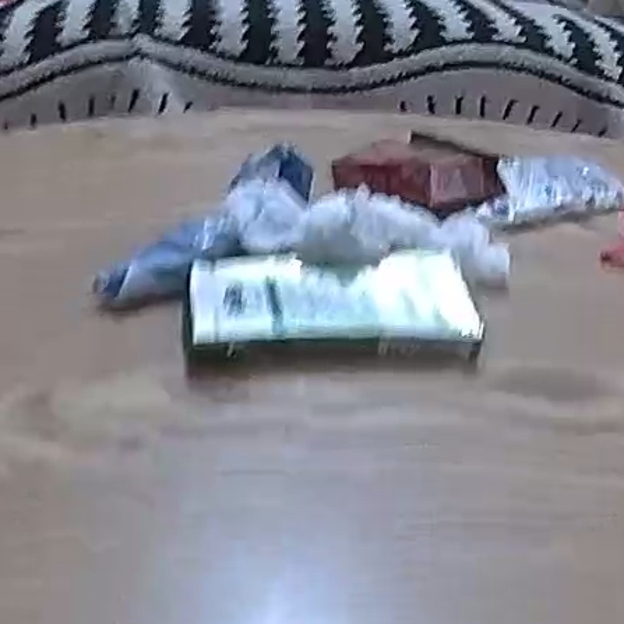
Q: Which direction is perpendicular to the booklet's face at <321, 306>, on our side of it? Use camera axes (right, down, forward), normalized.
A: x=0.07, y=-0.85, z=-0.52
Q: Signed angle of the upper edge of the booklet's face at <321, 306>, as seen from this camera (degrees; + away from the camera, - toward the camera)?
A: 59
